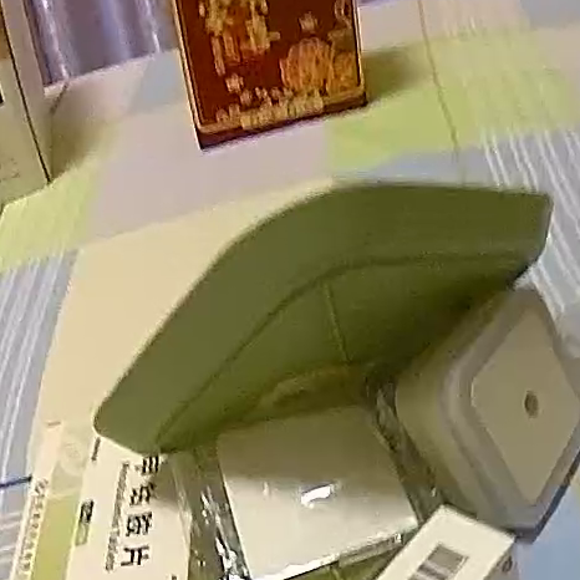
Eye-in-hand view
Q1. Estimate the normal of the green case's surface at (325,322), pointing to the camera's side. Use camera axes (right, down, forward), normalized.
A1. (0.36, 0.80, -0.48)

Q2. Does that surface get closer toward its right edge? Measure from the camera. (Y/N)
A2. N

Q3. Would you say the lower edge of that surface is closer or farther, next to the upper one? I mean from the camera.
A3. Farther.

